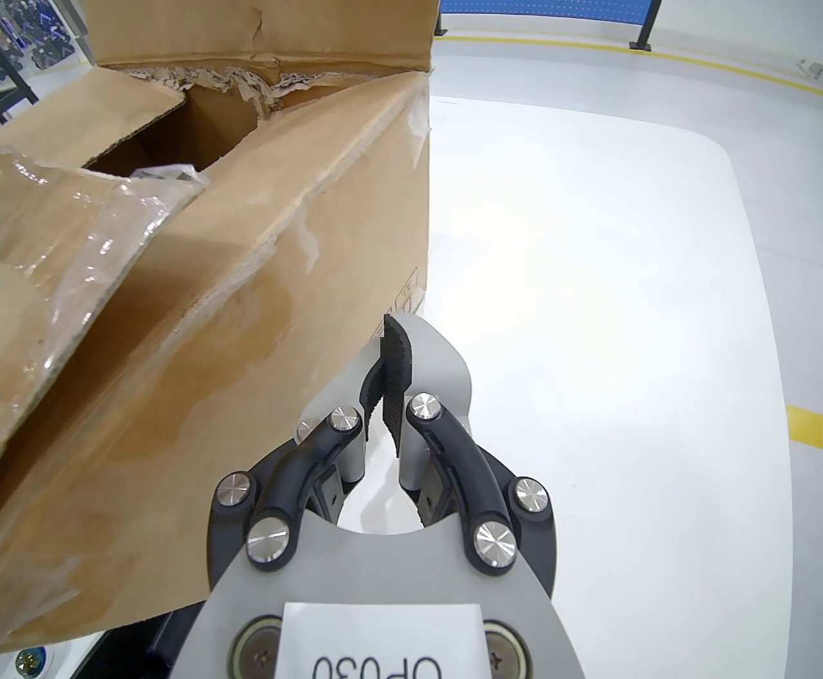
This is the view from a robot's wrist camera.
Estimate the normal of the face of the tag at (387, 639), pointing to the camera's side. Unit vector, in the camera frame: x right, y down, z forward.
x=0.04, y=-0.83, z=-0.56
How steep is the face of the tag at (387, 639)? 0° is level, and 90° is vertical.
27°
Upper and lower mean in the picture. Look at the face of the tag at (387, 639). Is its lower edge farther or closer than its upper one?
closer
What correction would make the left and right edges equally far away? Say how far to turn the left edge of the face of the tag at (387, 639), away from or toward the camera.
turn it 1° away from the camera
